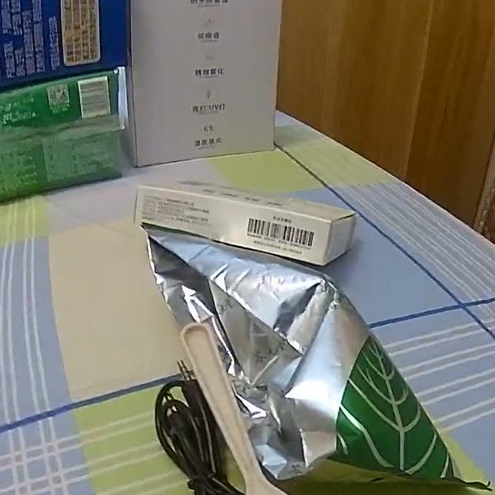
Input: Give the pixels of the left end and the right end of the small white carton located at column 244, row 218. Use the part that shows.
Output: column 135, row 199 and column 352, row 243
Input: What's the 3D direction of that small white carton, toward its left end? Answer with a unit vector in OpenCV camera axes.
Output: (-0.93, -0.21, 0.31)
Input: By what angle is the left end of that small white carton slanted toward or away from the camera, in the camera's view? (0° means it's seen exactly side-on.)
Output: Away by 20 degrees.
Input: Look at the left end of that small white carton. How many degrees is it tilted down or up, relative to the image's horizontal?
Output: Up by 11 degrees.
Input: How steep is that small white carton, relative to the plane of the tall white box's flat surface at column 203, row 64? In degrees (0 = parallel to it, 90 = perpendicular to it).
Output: 46 degrees.
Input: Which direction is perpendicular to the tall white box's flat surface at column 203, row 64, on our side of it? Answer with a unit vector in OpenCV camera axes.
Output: (0.41, 0.44, -0.80)
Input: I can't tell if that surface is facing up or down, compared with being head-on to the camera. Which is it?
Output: Down.
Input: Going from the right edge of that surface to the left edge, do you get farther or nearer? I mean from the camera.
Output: Nearer.
